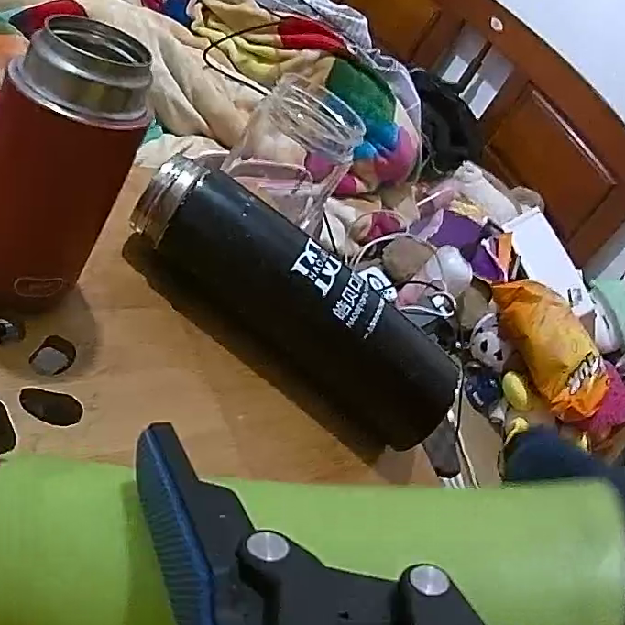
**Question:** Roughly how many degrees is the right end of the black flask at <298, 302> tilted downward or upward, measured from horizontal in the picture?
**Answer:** 40 degrees downward

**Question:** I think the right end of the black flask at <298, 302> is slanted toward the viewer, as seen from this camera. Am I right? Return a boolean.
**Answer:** false

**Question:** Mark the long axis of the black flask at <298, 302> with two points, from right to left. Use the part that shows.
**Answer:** <438, 427> and <147, 186>

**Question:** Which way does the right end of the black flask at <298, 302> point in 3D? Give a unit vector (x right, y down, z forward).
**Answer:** x=0.77, y=0.61, z=0.17

